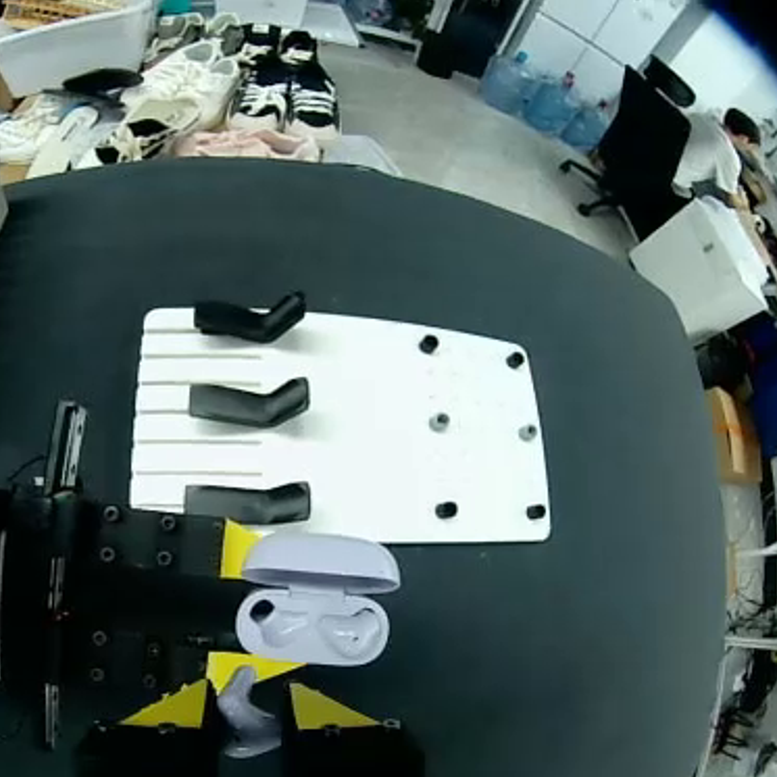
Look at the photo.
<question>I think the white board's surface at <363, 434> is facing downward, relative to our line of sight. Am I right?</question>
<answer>nope</answer>
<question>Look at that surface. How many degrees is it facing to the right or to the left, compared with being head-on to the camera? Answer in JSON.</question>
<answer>{"direction": "right", "degrees": 18}</answer>
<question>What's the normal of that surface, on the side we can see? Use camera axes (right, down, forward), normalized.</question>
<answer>(0.35, -0.37, -0.86)</answer>
